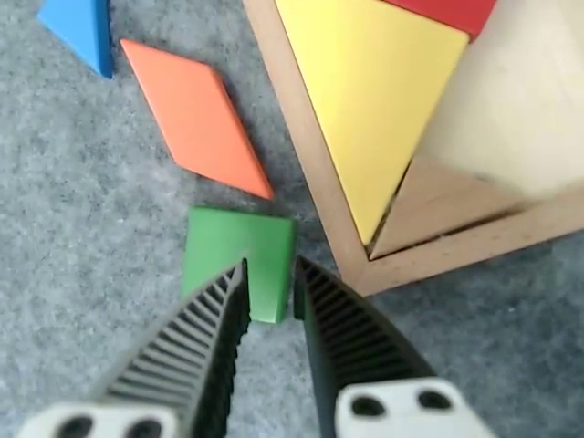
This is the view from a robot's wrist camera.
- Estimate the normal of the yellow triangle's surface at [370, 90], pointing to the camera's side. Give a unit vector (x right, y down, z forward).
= [-0.16, 0.04, -0.99]
